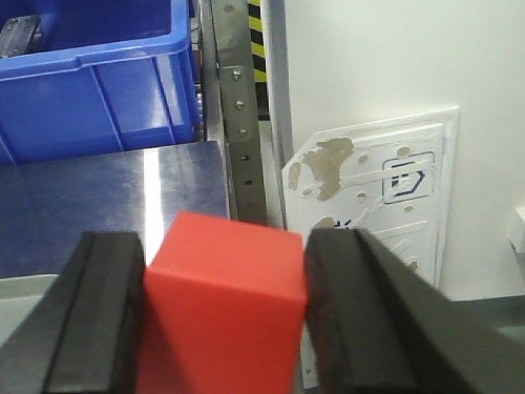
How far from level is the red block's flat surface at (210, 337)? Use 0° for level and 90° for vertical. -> 73°
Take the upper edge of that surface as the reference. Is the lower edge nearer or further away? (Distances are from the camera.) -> further away
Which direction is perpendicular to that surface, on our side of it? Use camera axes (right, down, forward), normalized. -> [0.06, 0.42, -0.91]
